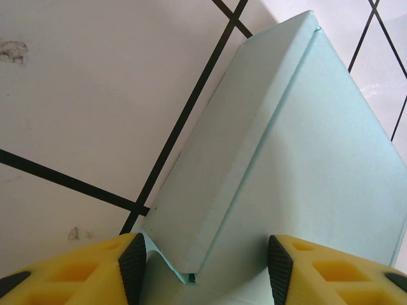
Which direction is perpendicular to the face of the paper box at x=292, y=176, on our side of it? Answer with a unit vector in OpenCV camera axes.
(0.54, 0.07, -0.84)
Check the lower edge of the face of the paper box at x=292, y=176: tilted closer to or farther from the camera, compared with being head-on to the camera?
Farther
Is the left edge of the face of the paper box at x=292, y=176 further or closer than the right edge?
Closer
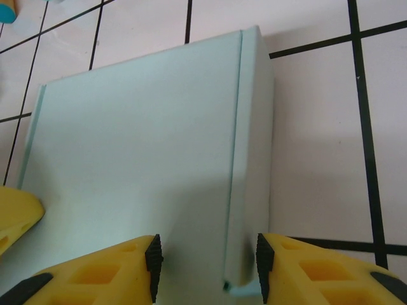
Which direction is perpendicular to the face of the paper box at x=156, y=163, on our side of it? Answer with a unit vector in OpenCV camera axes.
(-0.46, -0.26, -0.85)
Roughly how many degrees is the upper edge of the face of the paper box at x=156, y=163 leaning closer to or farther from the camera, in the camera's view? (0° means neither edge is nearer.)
Farther by 16°
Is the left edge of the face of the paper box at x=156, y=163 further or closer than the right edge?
Further
